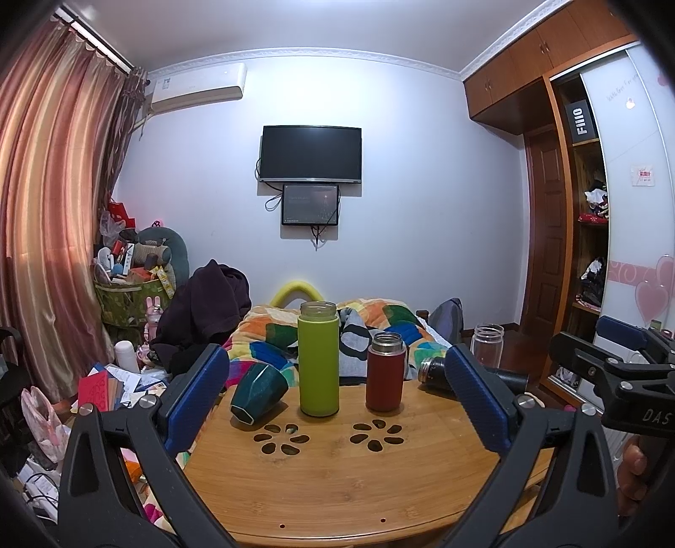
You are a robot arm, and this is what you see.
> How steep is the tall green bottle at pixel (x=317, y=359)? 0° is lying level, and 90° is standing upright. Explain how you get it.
Ends: upper (x=317, y=301); lower (x=319, y=416)
Axis, lower to upper (right, down, forward): x=0.01, y=-1.00, z=-0.07
Up: x=0.01, y=-0.99, z=-0.10
Result: 88 degrees
